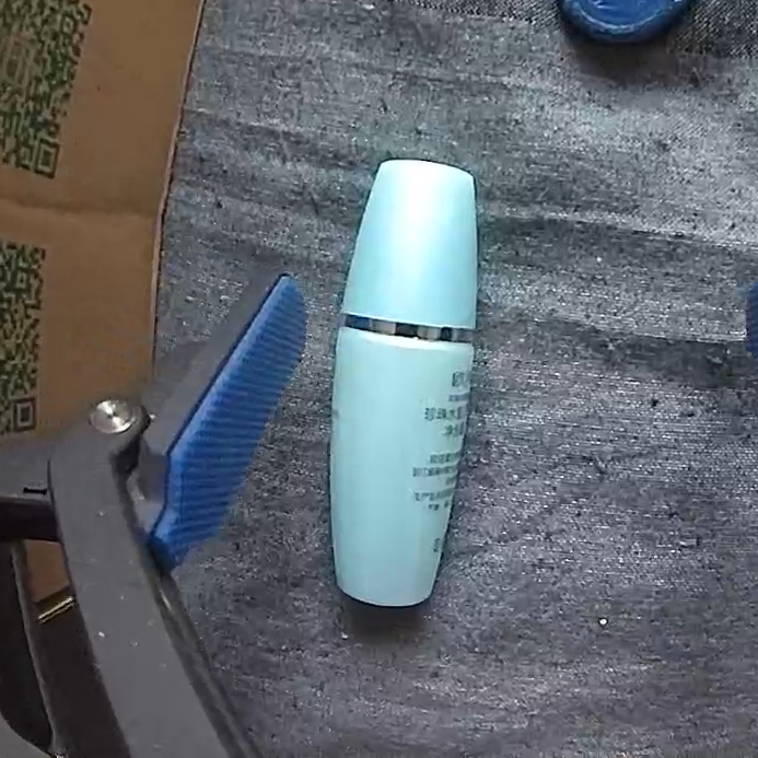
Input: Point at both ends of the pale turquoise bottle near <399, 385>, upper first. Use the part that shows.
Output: <425, 161> and <382, 605>
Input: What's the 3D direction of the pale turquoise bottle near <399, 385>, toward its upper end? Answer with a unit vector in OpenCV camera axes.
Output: x=0.11, y=-0.99, z=-0.12
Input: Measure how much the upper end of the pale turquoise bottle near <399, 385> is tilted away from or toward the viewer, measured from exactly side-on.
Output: Toward the viewer by 8 deg.
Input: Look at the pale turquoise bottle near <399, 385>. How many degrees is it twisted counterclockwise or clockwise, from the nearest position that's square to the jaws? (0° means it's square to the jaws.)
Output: Clockwise by 6 deg.
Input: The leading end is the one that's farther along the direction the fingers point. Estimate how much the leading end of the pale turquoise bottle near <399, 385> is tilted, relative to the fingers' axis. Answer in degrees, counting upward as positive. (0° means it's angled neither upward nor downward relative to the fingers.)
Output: 56
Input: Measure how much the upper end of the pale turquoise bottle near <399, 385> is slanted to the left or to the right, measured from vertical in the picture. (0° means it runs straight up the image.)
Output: To the right by 6 deg.
